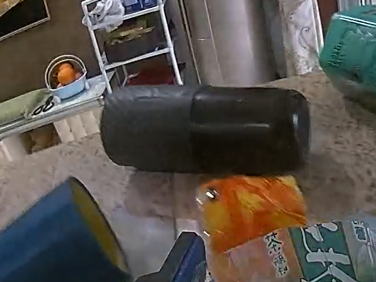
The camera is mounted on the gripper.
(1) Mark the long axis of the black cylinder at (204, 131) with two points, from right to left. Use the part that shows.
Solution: (309, 133) and (100, 129)
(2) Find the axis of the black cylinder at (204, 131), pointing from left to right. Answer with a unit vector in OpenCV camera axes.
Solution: x=0.92, y=0.02, z=-0.38
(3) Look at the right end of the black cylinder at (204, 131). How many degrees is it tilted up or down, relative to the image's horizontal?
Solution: down by 1 degree
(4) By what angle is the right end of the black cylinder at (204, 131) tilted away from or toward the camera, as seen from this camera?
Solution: toward by 22 degrees
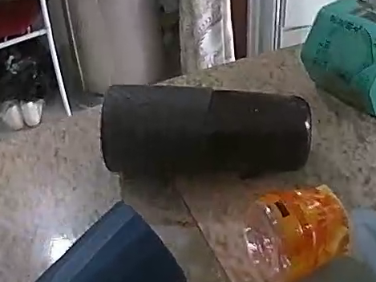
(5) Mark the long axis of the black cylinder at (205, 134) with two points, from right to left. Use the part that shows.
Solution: (310, 135) and (101, 134)
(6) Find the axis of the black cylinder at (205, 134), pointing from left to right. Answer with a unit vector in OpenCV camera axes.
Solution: x=1.00, y=0.01, z=-0.05
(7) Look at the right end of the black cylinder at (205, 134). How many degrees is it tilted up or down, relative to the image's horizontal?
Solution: 0 degrees
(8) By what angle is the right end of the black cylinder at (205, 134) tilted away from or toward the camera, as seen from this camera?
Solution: toward by 1 degree
